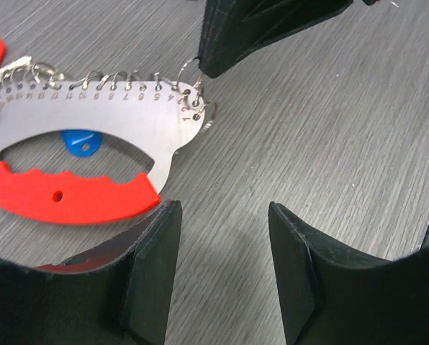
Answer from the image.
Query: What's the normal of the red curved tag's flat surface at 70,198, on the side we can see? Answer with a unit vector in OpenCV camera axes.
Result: [-0.19, -0.26, -0.95]
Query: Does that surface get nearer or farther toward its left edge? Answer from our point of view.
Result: Farther.
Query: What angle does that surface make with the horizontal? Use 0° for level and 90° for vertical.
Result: 15°.
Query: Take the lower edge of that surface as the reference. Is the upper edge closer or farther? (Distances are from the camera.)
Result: Farther.
